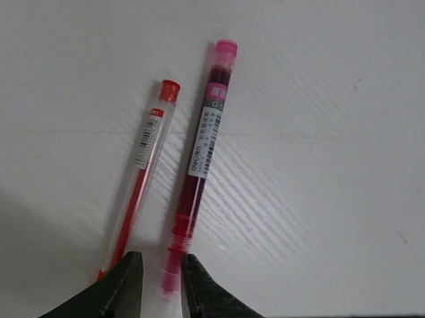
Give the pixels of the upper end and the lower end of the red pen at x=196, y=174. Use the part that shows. x=229, y=40 and x=166, y=296
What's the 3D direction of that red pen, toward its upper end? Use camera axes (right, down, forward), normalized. x=0.24, y=-0.97, z=0.09
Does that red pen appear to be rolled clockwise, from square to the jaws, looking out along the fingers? yep
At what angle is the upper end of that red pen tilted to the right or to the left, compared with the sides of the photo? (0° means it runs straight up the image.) 14° to the right
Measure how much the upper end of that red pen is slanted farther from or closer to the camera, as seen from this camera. 2° farther from the camera
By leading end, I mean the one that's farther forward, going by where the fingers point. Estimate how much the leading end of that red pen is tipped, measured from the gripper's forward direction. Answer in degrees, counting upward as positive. 45
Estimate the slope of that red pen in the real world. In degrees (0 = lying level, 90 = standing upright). 1°
